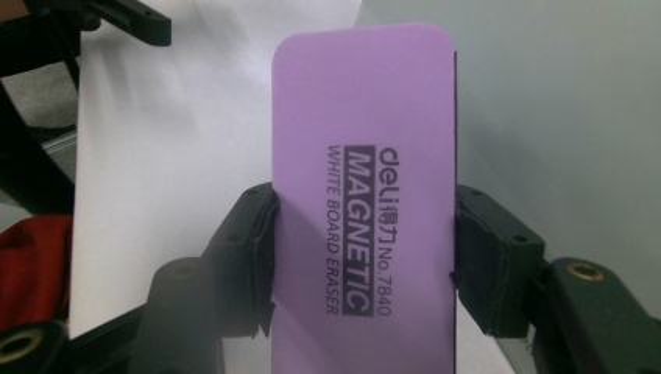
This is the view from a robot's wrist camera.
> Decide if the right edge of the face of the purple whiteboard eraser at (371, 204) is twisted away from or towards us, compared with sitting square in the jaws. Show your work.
Normal (right, down, forward): (-0.18, -0.03, -0.98)
Line between the fingertips: (1.00, 0.01, 0.01)
Result: towards us
